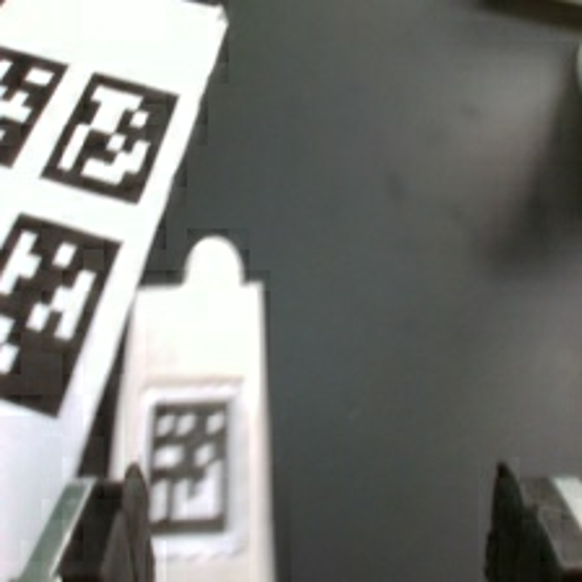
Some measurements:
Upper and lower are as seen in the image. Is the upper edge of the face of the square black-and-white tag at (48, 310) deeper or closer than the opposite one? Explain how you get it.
Normal (right, down, forward): [0.00, -0.65, -0.76]
Result: deeper
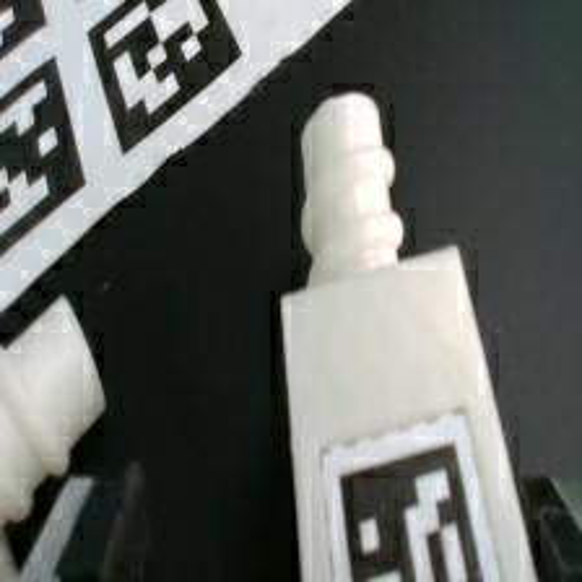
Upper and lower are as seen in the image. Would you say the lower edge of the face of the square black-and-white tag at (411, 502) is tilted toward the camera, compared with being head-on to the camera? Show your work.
Normal (right, down, forward): [-0.11, -0.49, -0.86]
Result: yes
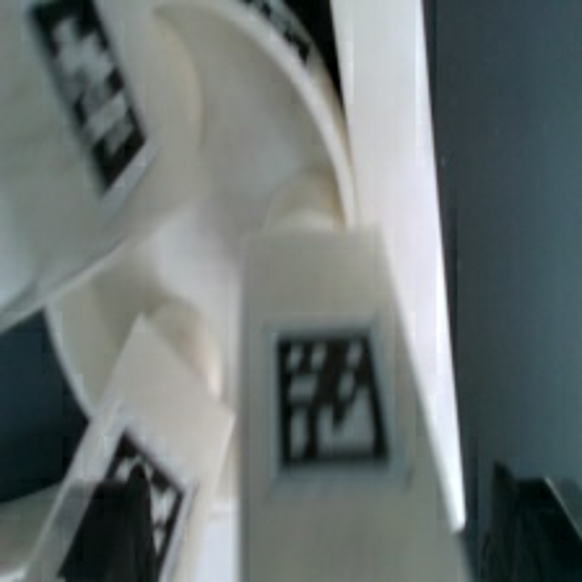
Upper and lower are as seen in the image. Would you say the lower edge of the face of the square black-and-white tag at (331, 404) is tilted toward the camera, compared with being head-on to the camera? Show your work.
Normal (right, down, forward): [-0.06, -0.76, -0.65]
Result: yes
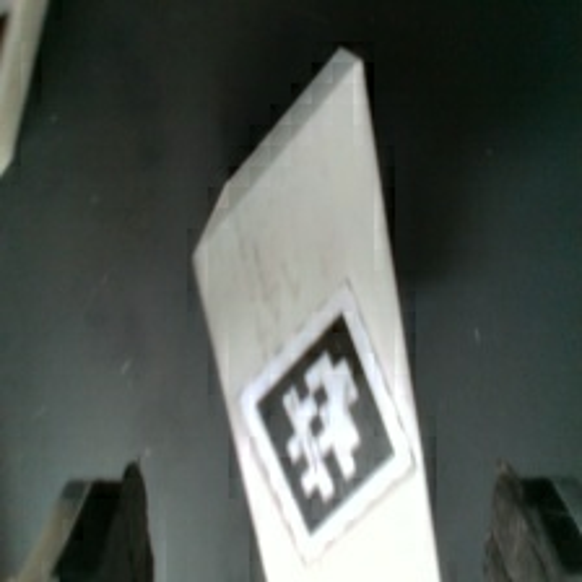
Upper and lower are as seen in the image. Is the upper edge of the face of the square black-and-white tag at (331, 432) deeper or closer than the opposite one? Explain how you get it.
Normal (right, down, forward): [-0.04, 0.31, -0.95]
Result: closer
